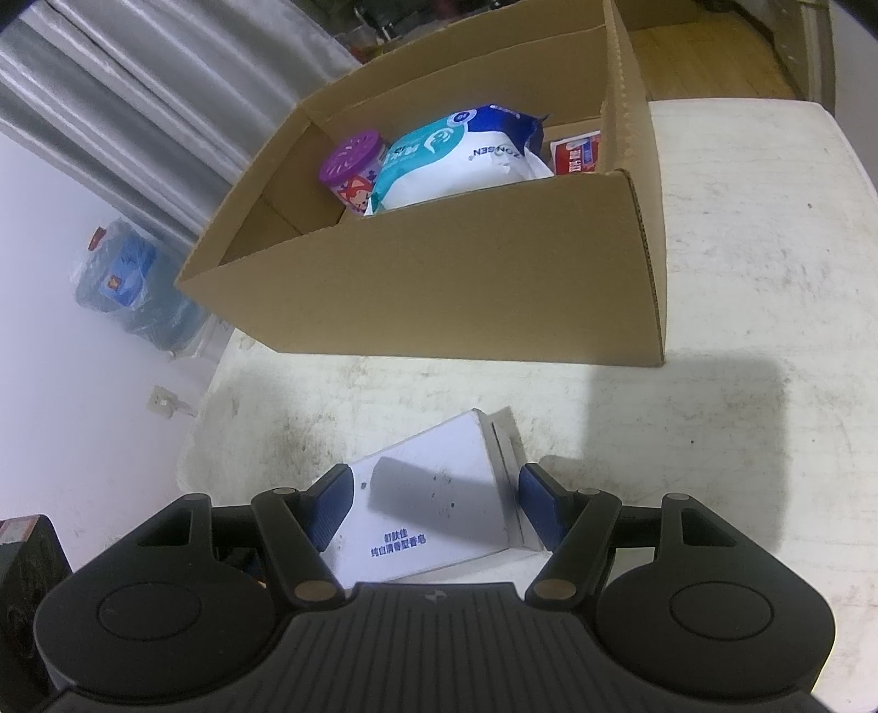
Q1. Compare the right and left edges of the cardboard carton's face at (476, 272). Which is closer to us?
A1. right

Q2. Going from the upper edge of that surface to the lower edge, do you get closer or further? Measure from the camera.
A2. further

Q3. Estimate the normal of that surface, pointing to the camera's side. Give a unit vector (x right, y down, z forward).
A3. x=-0.27, y=0.89, z=-0.36

